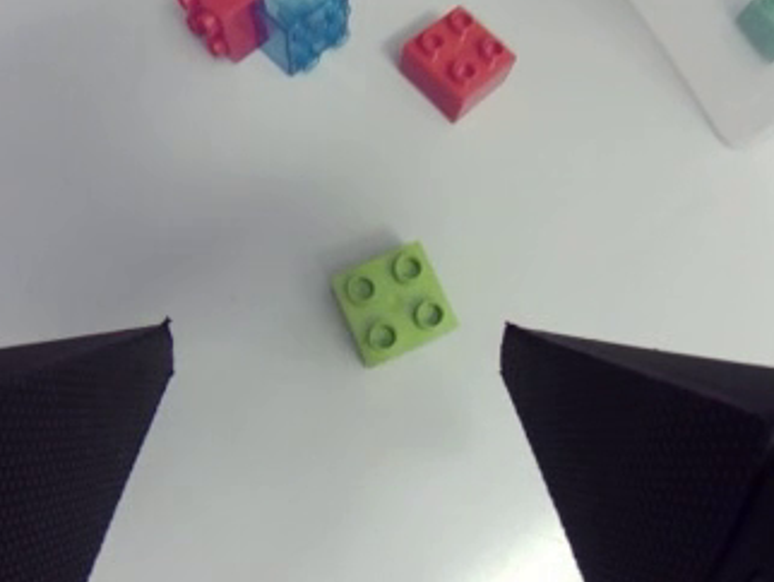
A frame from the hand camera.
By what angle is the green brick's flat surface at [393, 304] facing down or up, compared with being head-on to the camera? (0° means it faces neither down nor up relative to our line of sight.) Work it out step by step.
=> Normal (right, down, forward): (0.10, -0.14, -0.99)
Result: 6 degrees up
